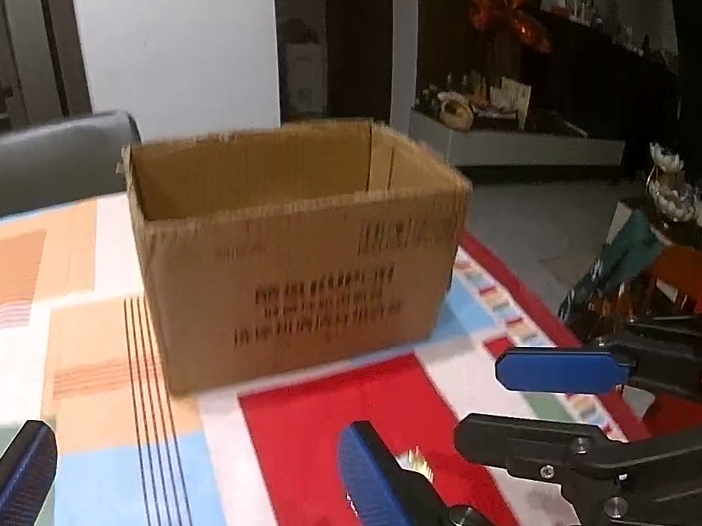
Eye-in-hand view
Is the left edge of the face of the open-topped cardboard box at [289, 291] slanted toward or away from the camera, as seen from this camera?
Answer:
Toward the camera.
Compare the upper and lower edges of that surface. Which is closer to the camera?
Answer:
The upper edge.
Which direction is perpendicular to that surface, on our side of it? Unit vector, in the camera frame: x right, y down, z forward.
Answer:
(0.42, 0.57, -0.71)
